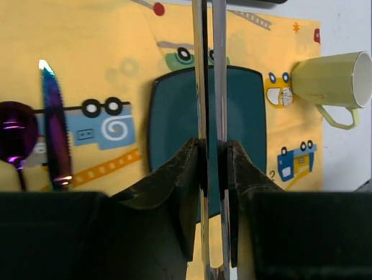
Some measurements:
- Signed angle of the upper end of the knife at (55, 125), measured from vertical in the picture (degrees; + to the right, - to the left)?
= -7
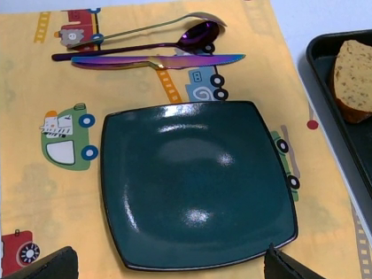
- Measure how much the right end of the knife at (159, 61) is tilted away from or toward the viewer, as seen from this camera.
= 3 degrees away.
